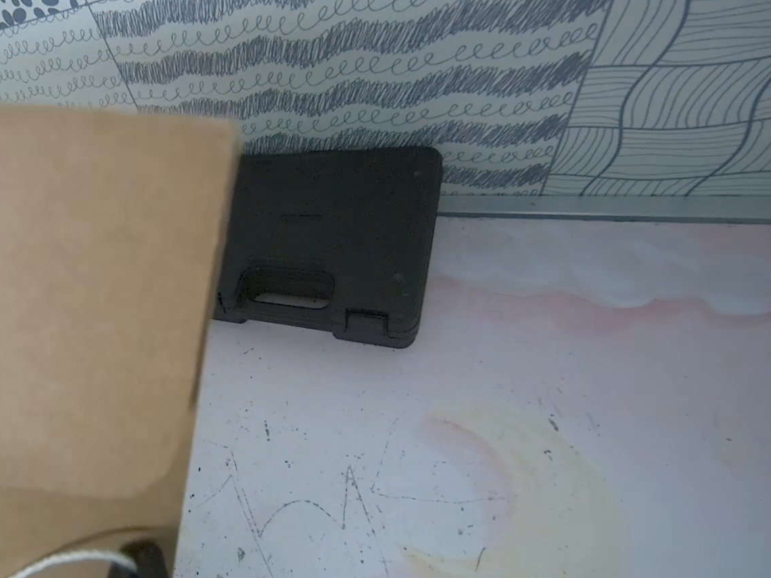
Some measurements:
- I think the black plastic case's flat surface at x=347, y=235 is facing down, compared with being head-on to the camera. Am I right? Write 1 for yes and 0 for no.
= 0
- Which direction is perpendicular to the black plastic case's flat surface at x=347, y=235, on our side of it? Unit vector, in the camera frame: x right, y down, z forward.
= [0.00, -0.51, -0.86]
